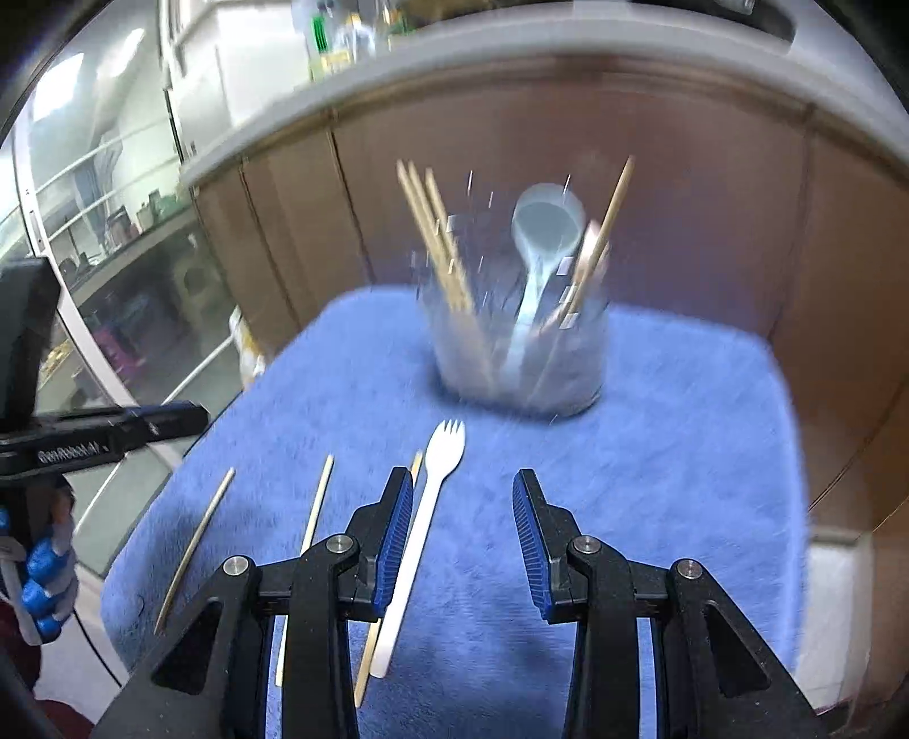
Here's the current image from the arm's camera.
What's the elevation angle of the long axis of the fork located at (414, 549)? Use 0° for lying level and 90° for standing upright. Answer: 2 deg
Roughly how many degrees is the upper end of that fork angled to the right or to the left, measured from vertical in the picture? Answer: 17 deg right
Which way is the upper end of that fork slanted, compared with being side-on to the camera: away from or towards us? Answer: Away
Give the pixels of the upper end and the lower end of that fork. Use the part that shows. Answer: (454, 419) and (375, 676)
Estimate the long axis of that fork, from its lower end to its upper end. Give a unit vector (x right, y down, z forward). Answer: (0.24, -0.68, 0.69)
